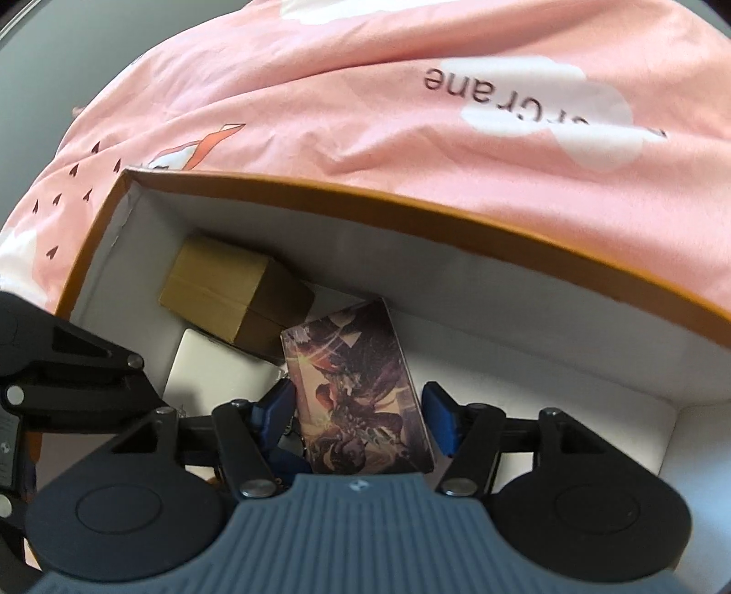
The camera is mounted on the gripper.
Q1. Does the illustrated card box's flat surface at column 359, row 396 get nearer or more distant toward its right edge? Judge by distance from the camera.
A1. Nearer.

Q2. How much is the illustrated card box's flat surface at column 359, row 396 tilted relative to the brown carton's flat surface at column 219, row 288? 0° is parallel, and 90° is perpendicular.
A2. 7 degrees.

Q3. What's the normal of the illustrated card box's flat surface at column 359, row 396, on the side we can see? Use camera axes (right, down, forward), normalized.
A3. x=-0.21, y=-0.36, z=-0.91

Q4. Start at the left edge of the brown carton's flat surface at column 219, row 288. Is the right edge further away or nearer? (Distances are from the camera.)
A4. Nearer.

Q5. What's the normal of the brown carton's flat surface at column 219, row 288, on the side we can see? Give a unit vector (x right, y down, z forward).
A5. x=-0.20, y=-0.26, z=-0.95

